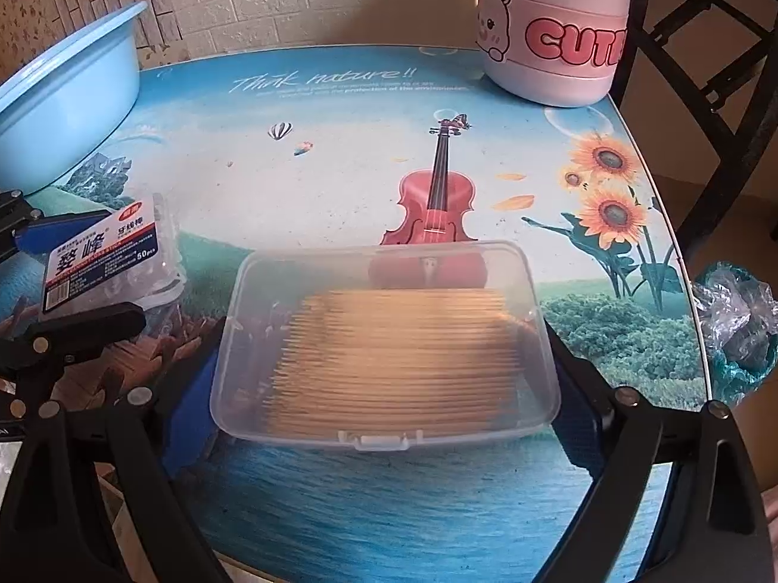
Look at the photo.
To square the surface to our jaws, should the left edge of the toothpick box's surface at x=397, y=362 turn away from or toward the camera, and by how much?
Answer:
turn it 5 deg toward the camera
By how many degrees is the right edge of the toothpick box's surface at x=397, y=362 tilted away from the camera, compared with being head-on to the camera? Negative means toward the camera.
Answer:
-3
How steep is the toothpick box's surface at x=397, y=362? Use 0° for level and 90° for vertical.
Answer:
2 deg
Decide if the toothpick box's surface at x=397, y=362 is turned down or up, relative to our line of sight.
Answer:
up
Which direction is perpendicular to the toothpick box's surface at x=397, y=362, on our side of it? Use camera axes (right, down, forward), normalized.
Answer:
x=-0.07, y=-0.50, z=-0.86
